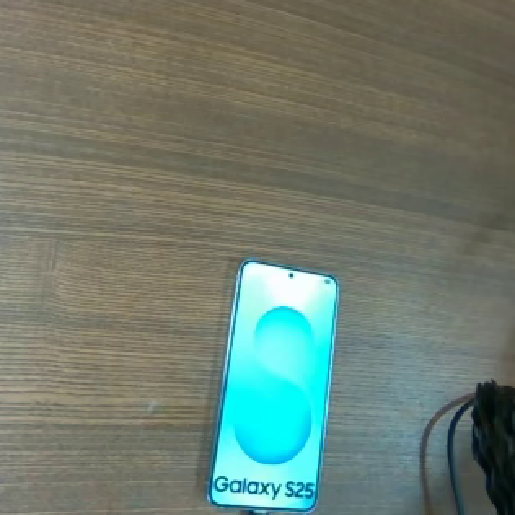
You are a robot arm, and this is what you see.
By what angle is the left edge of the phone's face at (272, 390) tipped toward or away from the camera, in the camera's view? toward by 21°
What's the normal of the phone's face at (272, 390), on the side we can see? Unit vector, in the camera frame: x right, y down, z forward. [0.33, -0.14, -0.93]
